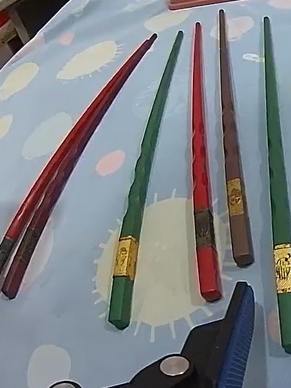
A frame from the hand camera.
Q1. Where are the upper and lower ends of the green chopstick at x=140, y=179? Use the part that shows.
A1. x=181, y=32 and x=118, y=329

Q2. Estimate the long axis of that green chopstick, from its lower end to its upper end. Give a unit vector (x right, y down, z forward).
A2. (0.14, -0.75, 0.64)

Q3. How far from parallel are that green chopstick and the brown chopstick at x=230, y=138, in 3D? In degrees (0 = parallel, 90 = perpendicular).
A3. 4°.

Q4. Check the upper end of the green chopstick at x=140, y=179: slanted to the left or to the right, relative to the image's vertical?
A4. Right.

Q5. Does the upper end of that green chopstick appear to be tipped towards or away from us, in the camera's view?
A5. Away.

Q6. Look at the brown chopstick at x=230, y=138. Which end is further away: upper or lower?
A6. Upper.

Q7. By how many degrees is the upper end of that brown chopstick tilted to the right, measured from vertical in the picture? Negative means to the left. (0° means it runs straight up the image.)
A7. -5

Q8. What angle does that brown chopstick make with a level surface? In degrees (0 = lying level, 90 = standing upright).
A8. 0°.

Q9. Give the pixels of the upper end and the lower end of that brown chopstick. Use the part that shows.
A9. x=222, y=9 and x=244, y=267

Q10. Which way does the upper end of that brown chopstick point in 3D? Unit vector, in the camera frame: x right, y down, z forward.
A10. (0.08, -0.74, 0.66)

